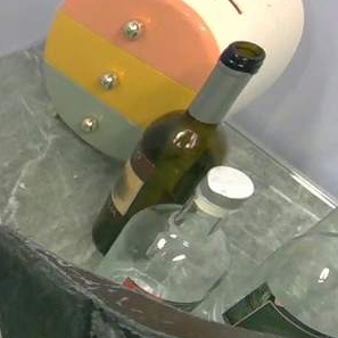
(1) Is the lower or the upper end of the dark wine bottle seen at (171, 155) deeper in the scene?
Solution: Lower
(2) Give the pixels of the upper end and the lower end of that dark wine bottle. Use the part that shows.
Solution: (263, 48) and (93, 246)
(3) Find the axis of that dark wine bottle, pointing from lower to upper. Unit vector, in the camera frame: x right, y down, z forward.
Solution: x=0.49, y=-0.65, z=-0.58
